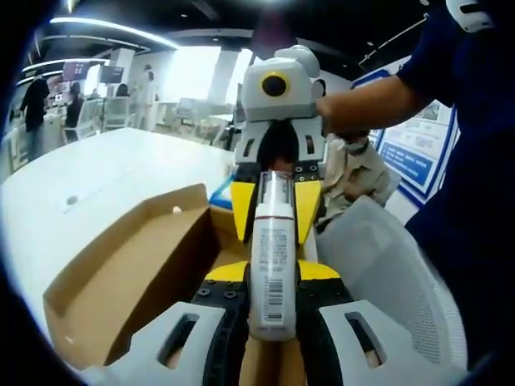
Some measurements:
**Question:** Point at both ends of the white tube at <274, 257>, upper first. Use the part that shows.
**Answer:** <276, 171> and <272, 340>

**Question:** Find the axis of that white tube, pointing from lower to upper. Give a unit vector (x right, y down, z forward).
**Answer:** x=0.08, y=-0.82, z=0.56

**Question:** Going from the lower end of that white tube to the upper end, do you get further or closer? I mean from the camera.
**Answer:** further

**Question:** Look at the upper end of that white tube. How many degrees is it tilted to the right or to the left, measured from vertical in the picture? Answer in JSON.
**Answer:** {"direction": "right", "degrees": 1}

